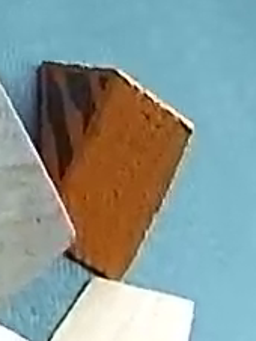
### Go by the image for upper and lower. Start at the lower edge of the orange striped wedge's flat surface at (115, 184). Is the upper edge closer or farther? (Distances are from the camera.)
closer

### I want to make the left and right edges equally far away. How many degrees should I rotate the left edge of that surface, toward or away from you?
turn it away from me by 33 deg

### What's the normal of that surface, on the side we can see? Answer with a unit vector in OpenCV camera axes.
[0.54, 0.18, -0.82]

